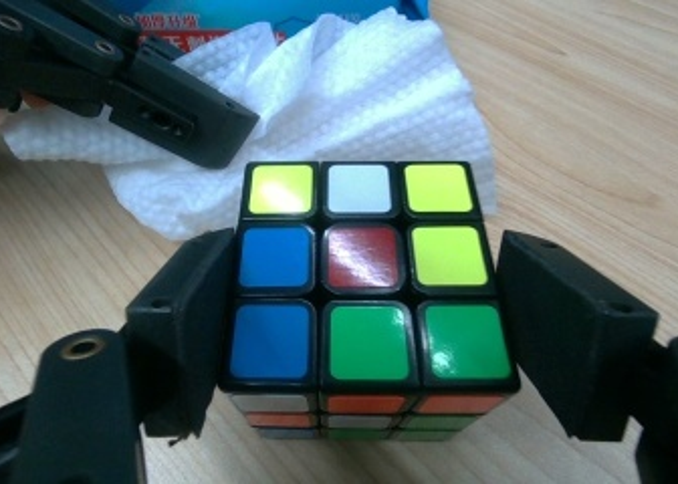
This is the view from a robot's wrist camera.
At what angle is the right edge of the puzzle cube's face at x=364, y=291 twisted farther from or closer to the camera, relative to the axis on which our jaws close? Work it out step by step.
Normal (right, down, forward): x=0.01, y=-0.52, z=-0.86
Line between the fingertips: x=1.00, y=0.01, z=0.04
Result: Closer to the camera by 2 degrees.
